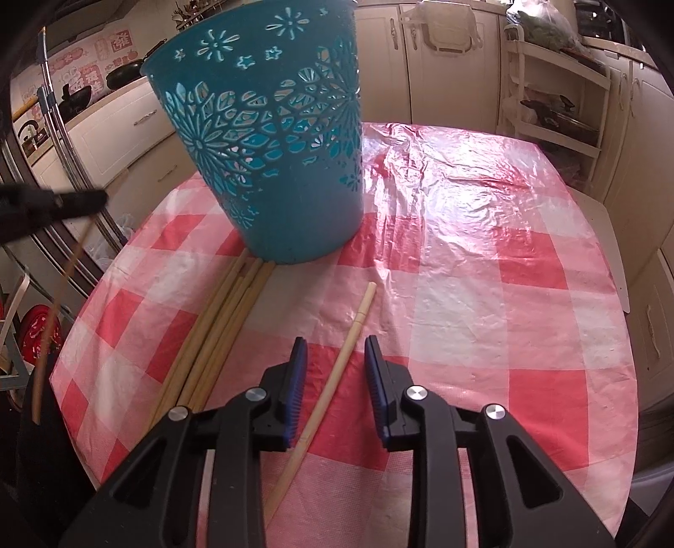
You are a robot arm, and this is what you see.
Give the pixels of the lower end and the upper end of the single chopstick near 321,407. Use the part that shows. 262,525 and 374,282
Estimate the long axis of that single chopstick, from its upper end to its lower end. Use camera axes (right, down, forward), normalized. (-0.38, 0.73, -0.57)
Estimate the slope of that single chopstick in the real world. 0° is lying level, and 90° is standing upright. 1 deg
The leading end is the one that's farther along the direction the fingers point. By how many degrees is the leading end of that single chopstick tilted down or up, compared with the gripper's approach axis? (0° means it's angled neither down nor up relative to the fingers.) Up by 39 deg
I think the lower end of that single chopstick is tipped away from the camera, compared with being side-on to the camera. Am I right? Nope
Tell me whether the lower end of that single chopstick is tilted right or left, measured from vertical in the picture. Left
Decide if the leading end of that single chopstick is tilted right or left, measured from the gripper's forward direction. Right
